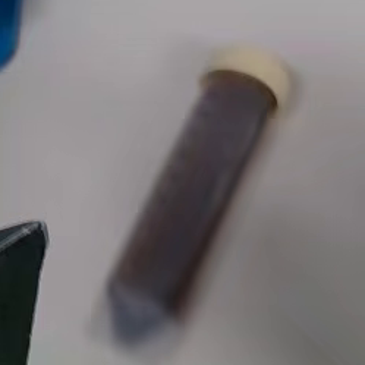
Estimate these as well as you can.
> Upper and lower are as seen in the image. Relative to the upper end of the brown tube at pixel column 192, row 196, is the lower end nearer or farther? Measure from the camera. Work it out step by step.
Ends: lower column 122, row 343; upper column 261, row 49
Axis, upper to lower (right, down, forward): (-0.41, 0.84, -0.35)
Result: nearer
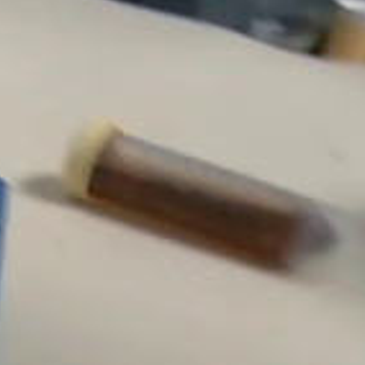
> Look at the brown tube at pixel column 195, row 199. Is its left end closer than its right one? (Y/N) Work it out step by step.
Ends: left column 71, row 154; right column 327, row 248
Axis, right to left (right, down, forward): (-0.91, -0.37, 0.18)
Result: N
